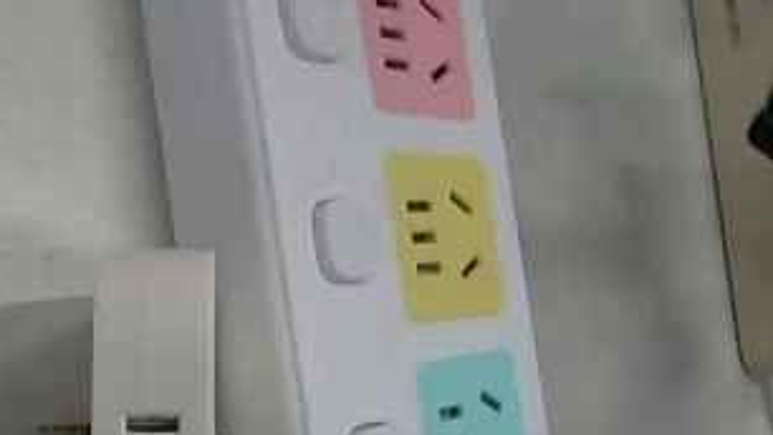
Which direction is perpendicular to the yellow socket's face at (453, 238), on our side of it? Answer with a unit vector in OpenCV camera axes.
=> [0.74, -0.21, -0.64]
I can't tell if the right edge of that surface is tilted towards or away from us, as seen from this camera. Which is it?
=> Away.
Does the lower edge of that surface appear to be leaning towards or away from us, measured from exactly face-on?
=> Towards.
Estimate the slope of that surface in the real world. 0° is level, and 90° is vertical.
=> 2°.
